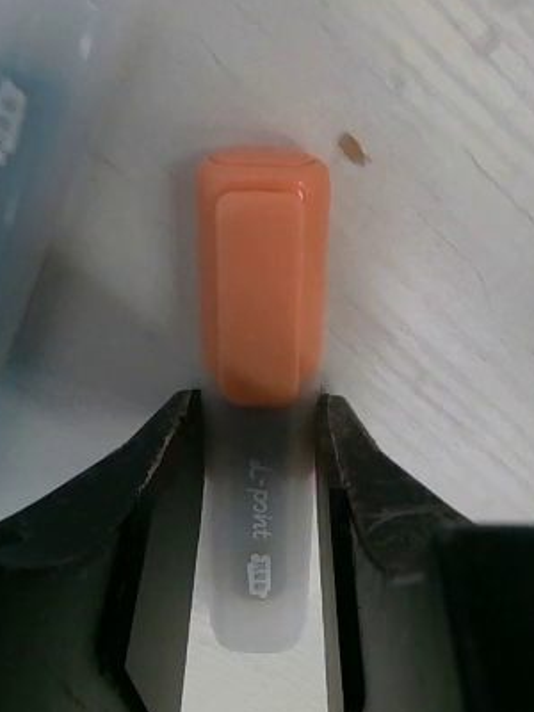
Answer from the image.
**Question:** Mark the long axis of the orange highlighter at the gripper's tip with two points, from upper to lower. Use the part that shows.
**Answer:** (266, 148) and (259, 652)

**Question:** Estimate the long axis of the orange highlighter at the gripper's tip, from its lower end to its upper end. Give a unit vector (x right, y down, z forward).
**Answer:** (0.01, -0.86, -0.50)

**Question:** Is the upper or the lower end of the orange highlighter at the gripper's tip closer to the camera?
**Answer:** upper

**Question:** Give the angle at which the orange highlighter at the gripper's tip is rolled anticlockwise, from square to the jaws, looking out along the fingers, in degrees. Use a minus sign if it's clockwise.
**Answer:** -2

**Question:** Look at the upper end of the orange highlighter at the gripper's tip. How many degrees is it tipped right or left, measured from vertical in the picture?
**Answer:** 1° right

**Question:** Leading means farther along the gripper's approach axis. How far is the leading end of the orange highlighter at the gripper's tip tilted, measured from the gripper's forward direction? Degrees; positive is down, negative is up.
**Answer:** -67

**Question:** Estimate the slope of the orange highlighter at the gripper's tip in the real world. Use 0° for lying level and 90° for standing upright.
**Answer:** 2°

